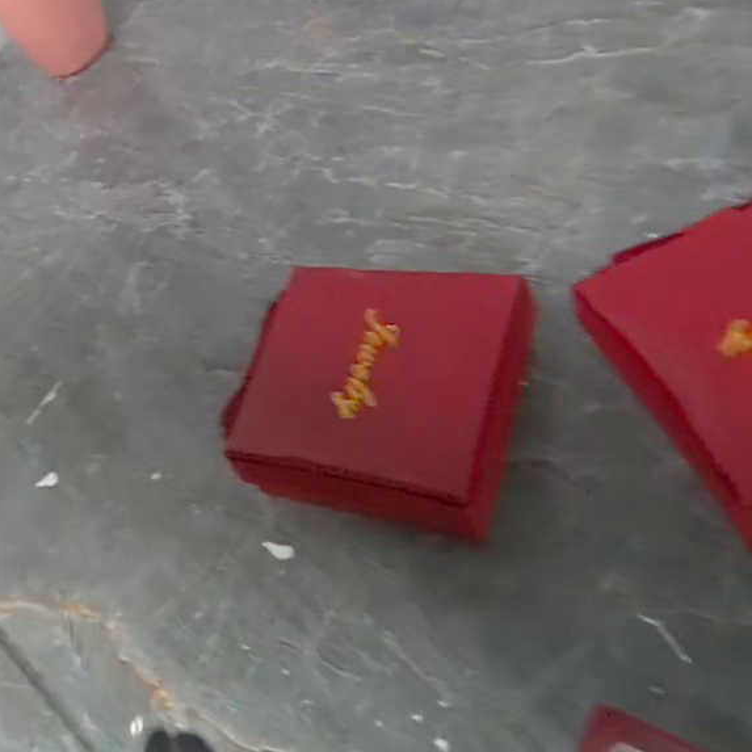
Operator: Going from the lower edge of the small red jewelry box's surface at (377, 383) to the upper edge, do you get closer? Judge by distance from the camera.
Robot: No
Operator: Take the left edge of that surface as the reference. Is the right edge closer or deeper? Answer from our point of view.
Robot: Closer
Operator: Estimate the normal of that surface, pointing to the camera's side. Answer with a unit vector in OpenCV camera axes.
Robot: (-0.25, -0.56, -0.79)
